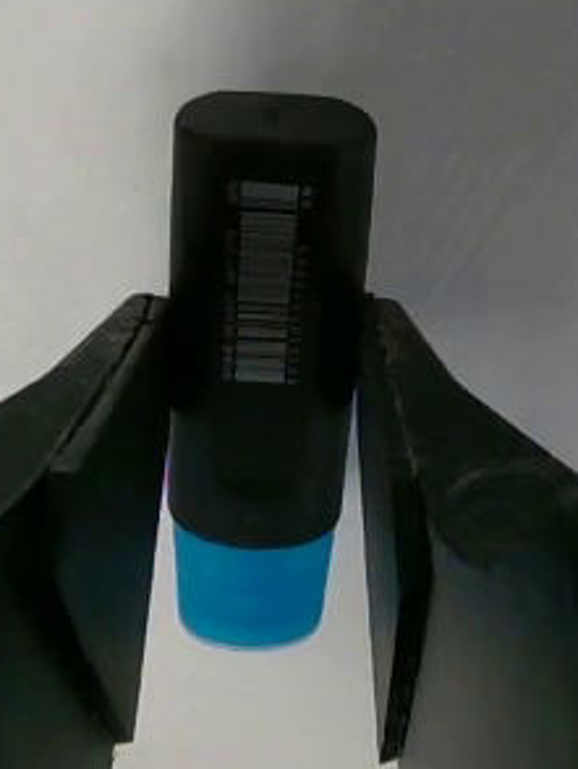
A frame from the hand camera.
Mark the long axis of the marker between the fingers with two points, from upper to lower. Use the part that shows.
(270, 94) and (251, 647)
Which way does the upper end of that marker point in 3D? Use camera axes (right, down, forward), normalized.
x=0.04, y=-0.84, z=-0.54
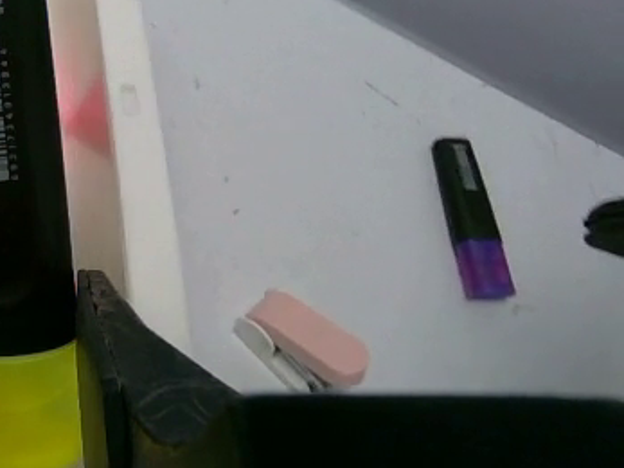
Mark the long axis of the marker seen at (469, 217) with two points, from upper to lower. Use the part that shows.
(447, 137) and (492, 300)
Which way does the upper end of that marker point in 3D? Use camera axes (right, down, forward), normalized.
x=-0.13, y=-0.91, z=0.39
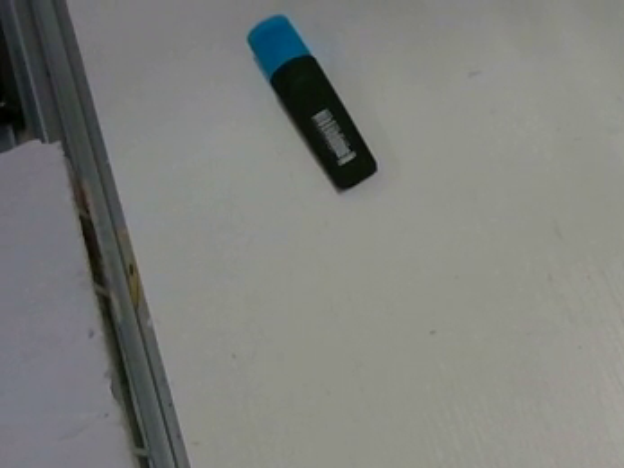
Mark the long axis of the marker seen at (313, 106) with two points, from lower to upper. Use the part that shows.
(359, 181) and (261, 22)
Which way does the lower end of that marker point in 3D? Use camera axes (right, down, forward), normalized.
x=0.40, y=0.73, z=-0.55
